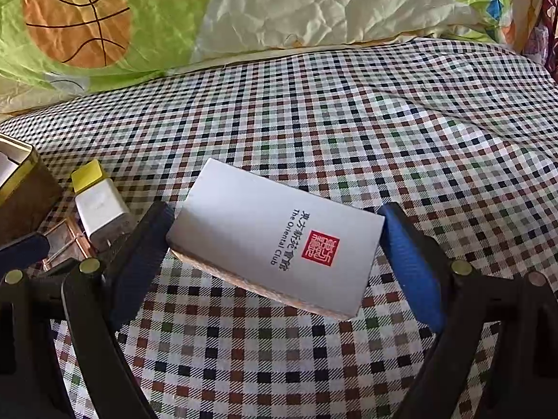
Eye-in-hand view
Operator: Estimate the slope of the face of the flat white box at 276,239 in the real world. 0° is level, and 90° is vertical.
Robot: 14°
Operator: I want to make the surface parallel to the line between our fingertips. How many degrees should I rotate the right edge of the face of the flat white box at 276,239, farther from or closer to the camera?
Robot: Turn it 2° farther from the camera
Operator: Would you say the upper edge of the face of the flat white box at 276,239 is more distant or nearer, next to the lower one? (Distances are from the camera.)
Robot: More distant
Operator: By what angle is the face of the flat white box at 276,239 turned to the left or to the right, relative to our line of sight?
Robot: 1° left
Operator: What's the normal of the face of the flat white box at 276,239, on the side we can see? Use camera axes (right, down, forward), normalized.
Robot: (-0.01, -0.41, -0.91)
